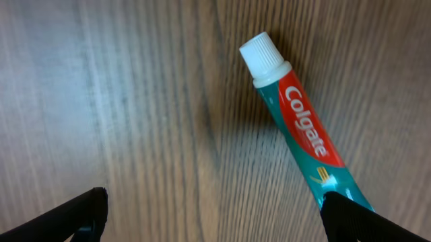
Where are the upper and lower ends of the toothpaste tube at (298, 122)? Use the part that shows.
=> (253, 38) and (349, 218)
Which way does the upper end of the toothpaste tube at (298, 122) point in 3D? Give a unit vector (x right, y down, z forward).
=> x=-0.53, y=-0.80, z=-0.28
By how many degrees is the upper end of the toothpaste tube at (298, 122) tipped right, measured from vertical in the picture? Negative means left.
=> -28
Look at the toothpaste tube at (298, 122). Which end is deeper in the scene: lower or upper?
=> the lower end
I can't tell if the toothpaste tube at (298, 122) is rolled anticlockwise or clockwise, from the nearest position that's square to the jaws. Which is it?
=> anticlockwise
